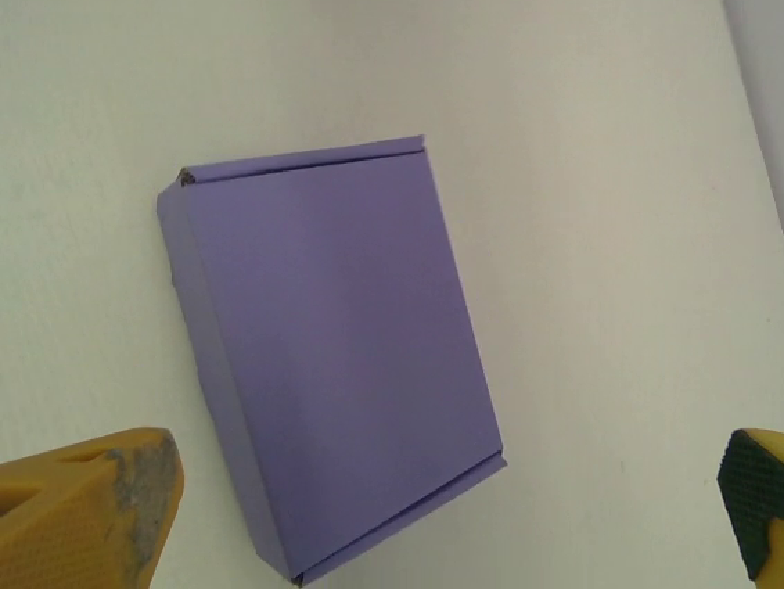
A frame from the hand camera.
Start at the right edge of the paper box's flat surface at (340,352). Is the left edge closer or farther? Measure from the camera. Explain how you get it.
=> Normal (right, down, forward): x=0.48, y=-0.07, z=-0.87
Result: Closer.
